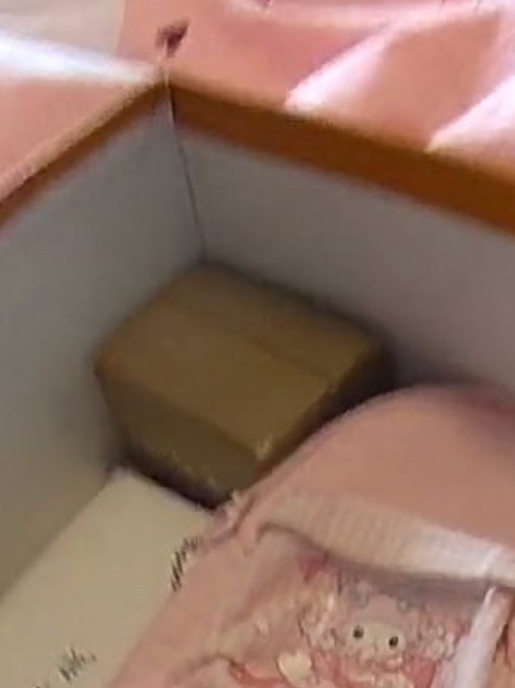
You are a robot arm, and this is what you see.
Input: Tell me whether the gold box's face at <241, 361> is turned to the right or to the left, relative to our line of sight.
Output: to the left
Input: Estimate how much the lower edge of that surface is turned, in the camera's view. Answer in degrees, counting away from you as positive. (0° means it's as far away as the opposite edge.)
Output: -43
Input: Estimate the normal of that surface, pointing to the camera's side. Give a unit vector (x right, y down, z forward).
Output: x=-0.20, y=-0.68, z=-0.71
